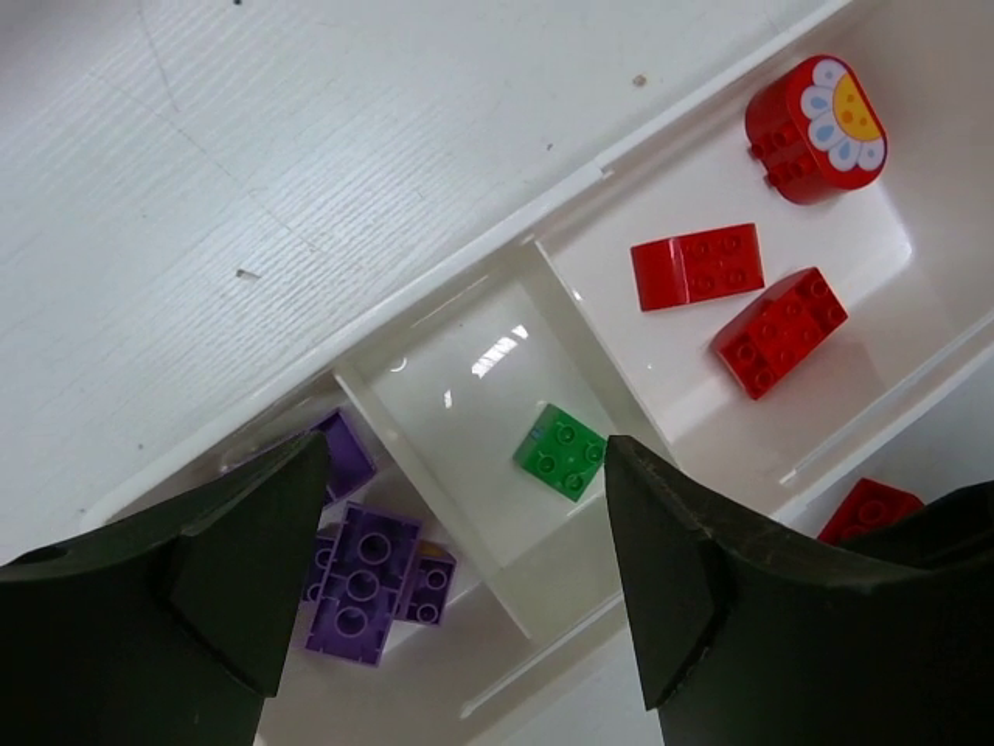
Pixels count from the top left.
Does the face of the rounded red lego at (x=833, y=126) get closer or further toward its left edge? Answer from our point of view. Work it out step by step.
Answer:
Normal (right, down, forward): x=0.19, y=0.06, z=-0.98
Result: closer
